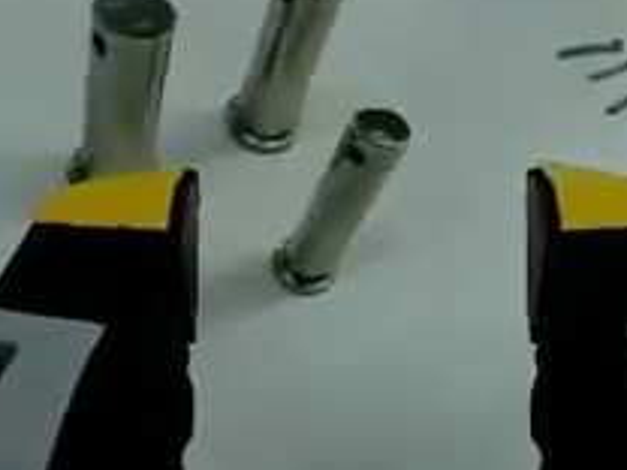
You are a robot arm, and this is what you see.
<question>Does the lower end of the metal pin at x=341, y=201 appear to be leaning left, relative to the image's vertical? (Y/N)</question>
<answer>Y</answer>
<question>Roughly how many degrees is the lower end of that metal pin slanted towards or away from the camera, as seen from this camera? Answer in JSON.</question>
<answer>{"direction": "away", "degrees": 52}</answer>
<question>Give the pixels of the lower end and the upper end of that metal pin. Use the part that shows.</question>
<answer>x=289, y=290 and x=391, y=110</answer>
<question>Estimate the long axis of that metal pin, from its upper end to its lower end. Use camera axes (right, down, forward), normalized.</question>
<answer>x=-0.28, y=0.52, z=0.81</answer>
